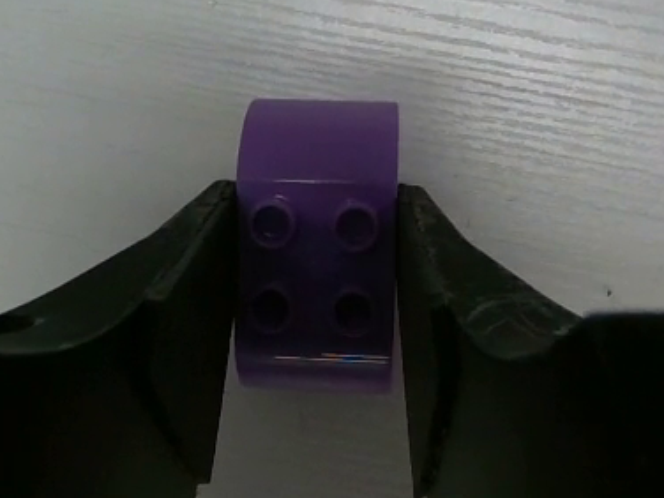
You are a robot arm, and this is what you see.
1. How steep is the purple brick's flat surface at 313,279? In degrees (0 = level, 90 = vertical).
2°
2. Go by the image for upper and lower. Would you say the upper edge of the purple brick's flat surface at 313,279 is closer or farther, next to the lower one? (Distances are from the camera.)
Closer
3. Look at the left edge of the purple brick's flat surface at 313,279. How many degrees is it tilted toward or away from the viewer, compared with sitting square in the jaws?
2° away
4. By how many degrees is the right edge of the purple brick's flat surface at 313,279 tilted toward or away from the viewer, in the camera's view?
5° toward
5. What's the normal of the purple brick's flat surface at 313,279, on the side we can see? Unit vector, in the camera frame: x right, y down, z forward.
(-0.06, 0.19, -0.98)
